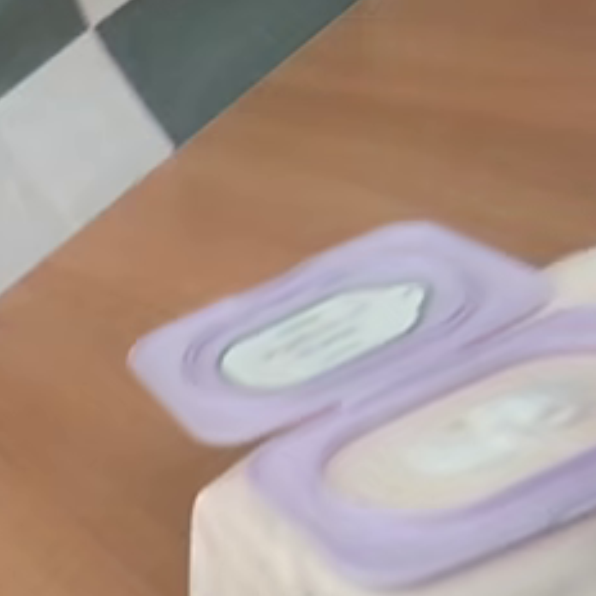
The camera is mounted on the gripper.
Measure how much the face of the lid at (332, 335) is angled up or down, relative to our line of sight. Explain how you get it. Normal (right, down, forward): [-0.18, -0.83, -0.53]
Result: Up by 55 degrees
